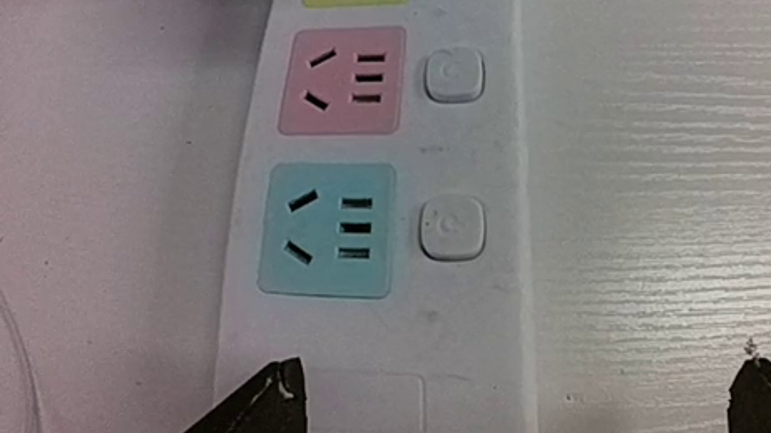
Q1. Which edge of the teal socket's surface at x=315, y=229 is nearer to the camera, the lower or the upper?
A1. the lower edge

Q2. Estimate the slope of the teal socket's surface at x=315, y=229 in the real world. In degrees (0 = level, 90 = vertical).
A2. 1°

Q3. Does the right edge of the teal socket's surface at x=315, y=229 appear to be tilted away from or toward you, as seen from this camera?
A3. toward me

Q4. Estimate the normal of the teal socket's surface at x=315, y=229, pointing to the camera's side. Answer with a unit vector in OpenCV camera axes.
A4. [-0.21, -0.27, -0.94]

